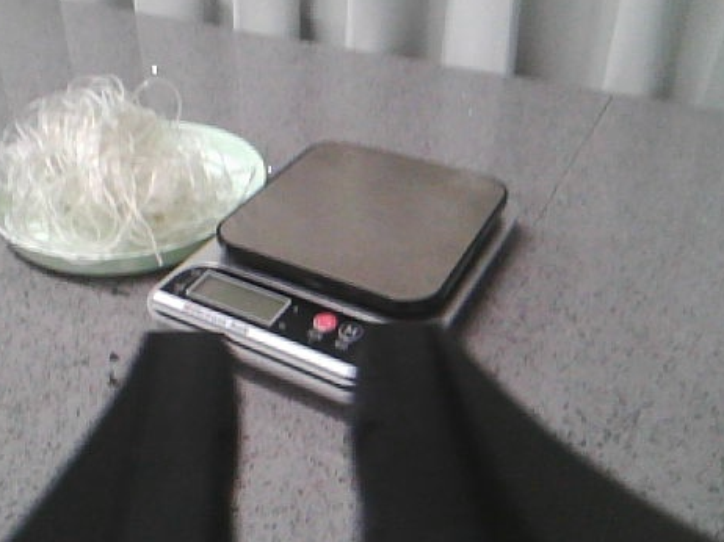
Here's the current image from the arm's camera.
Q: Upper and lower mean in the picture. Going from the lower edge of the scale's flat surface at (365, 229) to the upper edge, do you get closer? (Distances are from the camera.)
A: no
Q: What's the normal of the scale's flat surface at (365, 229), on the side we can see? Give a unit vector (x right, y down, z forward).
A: x=0.01, y=-0.80, z=-0.61
